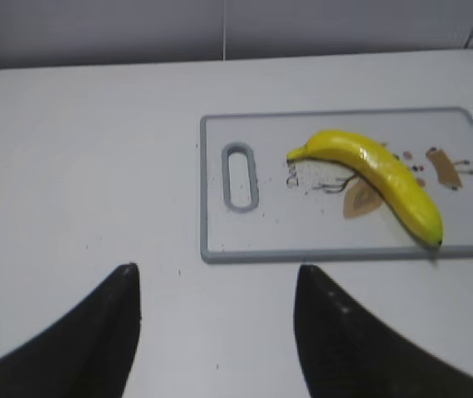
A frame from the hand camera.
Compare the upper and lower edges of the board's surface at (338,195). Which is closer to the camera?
The lower edge.
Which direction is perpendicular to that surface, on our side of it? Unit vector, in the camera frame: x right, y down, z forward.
(0.02, -0.62, -0.78)
